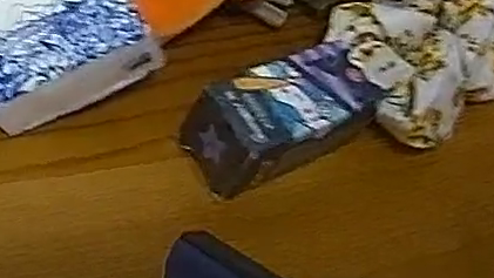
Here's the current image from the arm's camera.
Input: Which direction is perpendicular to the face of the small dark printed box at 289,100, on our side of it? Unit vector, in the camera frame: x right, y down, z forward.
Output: x=0.31, y=-0.56, z=-0.76
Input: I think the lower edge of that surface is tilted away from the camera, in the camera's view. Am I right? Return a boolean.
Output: False
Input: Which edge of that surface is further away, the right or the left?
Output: The right edge.
